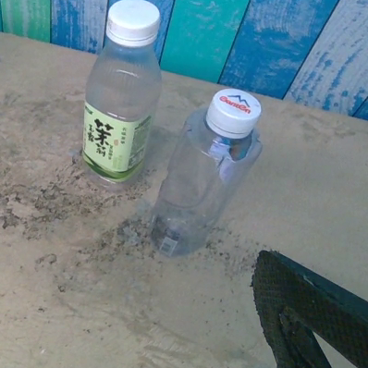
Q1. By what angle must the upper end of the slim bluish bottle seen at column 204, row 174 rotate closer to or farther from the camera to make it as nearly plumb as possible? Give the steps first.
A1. Ends: upper column 242, row 90; lower column 168, row 255
Axis, lower to upper (right, down, forward): (0.27, -0.66, -0.70)
Up: (0.24, -0.59, -0.77)
Result: Turn it 6 deg closer to the camera.

